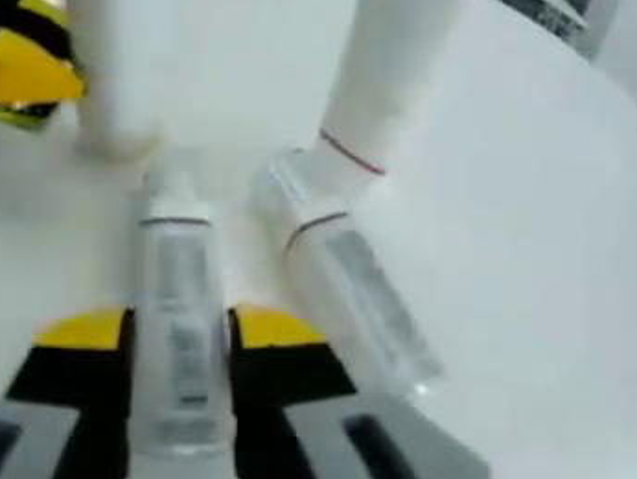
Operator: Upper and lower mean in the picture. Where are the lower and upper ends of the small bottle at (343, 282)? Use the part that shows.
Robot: (414, 400) and (265, 164)
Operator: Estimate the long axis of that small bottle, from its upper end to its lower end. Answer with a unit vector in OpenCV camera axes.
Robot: [0.51, 0.76, -0.39]
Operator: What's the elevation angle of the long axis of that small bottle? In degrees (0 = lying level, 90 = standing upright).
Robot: 4 degrees.
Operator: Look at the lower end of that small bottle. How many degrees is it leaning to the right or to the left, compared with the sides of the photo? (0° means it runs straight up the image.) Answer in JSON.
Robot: {"direction": "right", "degrees": 32}
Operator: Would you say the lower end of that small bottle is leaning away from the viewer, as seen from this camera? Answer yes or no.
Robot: No.
